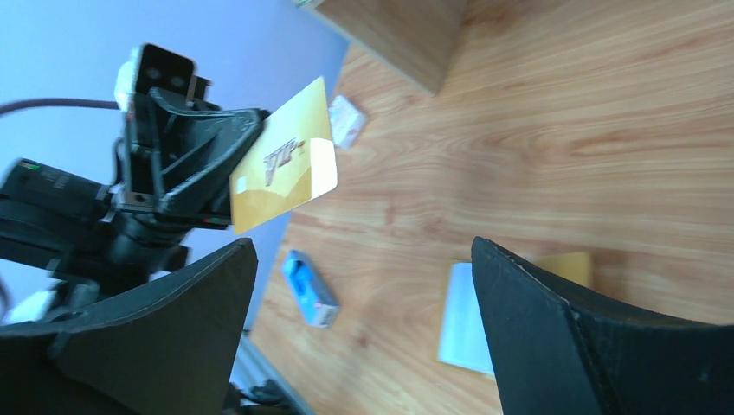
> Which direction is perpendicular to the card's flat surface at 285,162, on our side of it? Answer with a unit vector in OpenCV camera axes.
[-0.69, -0.12, -0.71]
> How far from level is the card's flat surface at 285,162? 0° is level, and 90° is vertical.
16°.
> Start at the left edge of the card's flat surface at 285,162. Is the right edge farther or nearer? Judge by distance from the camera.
Nearer.
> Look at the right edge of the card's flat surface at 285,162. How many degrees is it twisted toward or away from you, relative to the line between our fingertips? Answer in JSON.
{"direction": "toward", "degrees": 43}
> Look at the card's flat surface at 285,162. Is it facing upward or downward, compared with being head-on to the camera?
Up.
